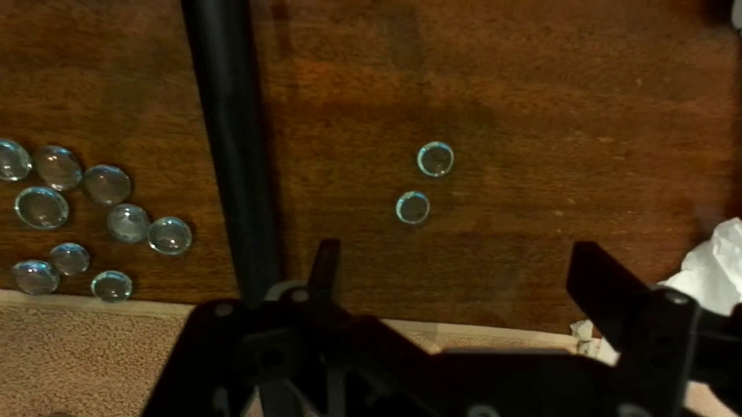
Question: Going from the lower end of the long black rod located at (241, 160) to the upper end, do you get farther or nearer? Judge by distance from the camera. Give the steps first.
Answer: Ends: upper (216, 0); lower (263, 305)
Axis, lower to upper (right, down, forward): (-0.02, -0.91, -0.40)
Result: Nearer

